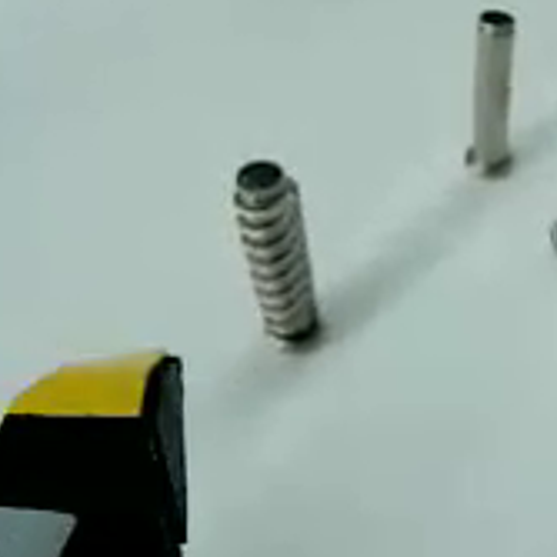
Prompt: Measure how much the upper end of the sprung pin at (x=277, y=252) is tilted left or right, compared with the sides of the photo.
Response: 11° left.

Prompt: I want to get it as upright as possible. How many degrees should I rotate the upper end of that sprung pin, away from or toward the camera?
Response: Turn it 1° toward the camera.

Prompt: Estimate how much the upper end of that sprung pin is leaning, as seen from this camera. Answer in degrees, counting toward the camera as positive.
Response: 47

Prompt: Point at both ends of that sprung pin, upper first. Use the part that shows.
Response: (x=261, y=160) and (x=296, y=342)

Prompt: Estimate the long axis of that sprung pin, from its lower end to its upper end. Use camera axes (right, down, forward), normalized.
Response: [-0.12, -0.66, -0.74]

